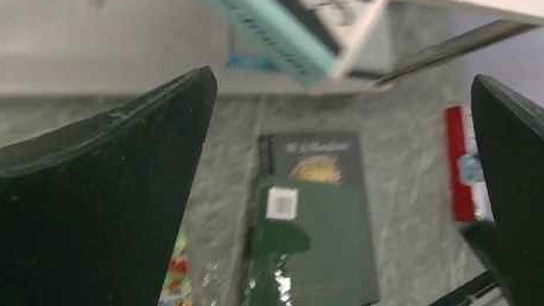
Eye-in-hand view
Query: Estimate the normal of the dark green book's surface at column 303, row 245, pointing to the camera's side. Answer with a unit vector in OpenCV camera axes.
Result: x=0.50, y=-0.11, z=-0.86
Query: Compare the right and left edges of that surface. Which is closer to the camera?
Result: The left edge.
